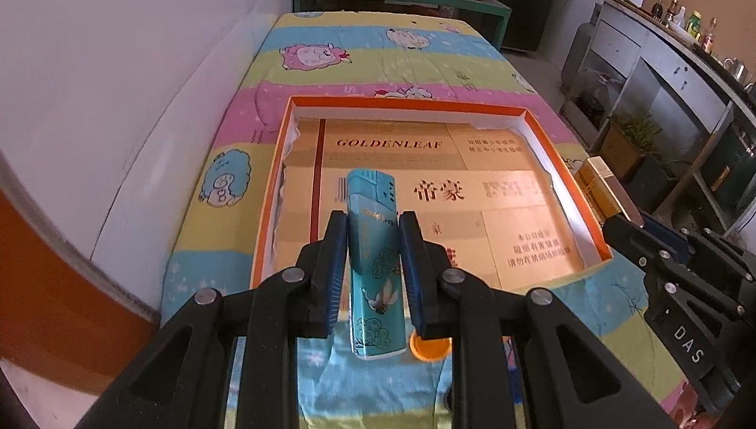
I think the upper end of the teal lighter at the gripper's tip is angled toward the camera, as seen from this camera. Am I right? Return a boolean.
False
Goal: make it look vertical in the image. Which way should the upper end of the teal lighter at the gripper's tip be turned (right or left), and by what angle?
Turn it right by 3°
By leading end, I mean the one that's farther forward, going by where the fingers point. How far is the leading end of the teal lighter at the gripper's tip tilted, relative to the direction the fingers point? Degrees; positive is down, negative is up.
-42
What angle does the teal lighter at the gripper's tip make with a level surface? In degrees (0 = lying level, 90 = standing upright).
14°
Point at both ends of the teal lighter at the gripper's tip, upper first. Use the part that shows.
(370,168) and (380,358)
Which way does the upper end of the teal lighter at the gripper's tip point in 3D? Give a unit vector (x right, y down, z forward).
(-0.06, -0.95, 0.32)
